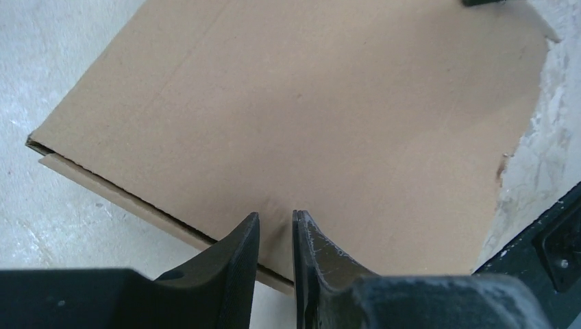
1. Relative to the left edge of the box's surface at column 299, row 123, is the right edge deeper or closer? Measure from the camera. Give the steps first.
Normal (right, down, forward): (0.33, -0.07, -0.94)
Result: Deeper.
